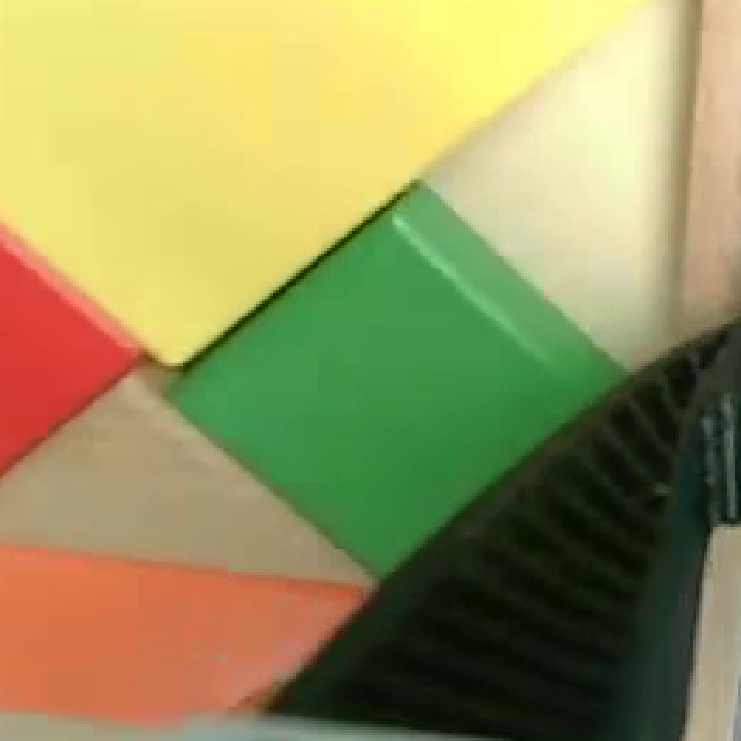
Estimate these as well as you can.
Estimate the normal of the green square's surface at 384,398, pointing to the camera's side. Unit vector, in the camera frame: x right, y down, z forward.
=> x=-0.36, y=0.49, z=-0.80
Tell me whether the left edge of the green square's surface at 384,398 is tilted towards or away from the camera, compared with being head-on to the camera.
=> away from the camera
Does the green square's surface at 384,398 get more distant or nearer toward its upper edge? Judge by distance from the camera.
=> nearer
